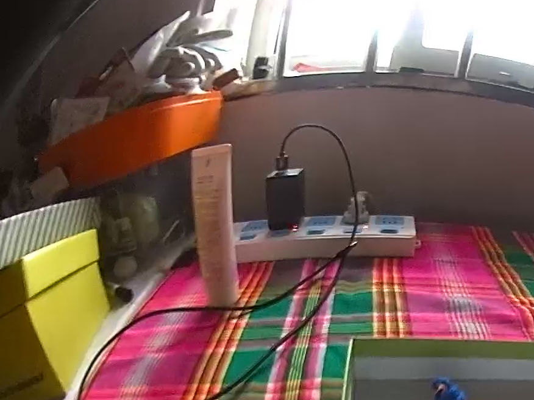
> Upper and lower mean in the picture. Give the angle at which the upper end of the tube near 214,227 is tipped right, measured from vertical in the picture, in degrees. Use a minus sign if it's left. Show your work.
Ends: upper 215,145; lower 223,308
Result: -3
